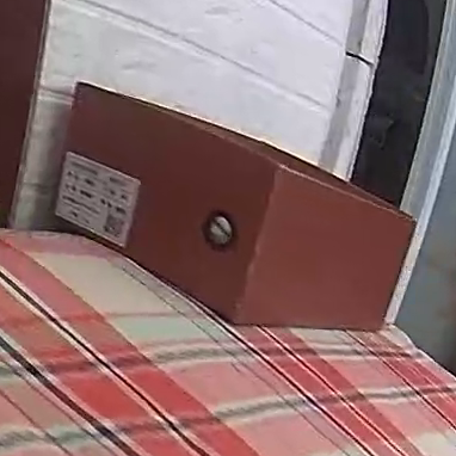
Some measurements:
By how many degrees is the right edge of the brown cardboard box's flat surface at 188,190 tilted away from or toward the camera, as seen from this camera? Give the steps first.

Normal (right, down, forward): x=-0.51, y=-0.05, z=-0.86
Result: Toward by 33 deg

